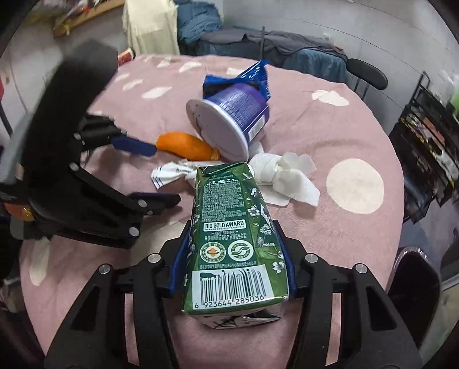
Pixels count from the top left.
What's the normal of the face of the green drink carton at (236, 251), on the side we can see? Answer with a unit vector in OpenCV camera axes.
(-0.07, -0.79, -0.61)

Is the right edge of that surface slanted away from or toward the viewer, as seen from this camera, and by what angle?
3 degrees toward the viewer.

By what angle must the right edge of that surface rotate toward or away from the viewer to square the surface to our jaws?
Turn it 3 degrees away from the viewer.

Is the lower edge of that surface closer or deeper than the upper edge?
Closer.

